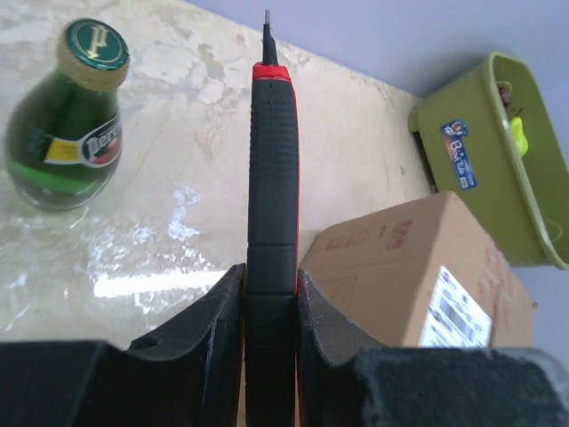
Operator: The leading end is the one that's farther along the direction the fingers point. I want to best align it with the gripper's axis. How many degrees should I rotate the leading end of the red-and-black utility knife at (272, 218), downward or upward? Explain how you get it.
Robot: Ends: upper (276, 11); lower (267, 426)
Axis, lower to upper (right, down, forward): x=0.02, y=-1.00, z=0.08
Fingers: x=0.00, y=-0.74, z=0.67
Result: Turn it downward by 38 degrees.
